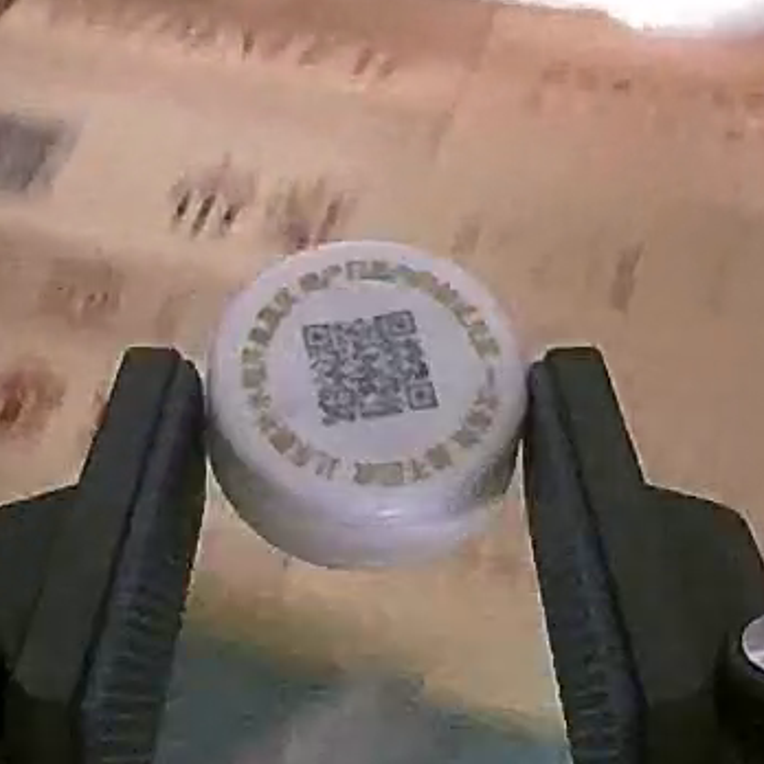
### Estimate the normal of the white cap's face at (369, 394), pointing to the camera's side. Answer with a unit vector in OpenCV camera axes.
[-0.01, -0.34, -0.94]

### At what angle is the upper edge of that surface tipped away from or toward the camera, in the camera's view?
19° away.

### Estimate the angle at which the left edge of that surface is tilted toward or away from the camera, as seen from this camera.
1° away.

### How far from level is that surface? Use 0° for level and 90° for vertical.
18°.

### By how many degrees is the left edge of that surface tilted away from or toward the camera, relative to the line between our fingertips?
1° away.

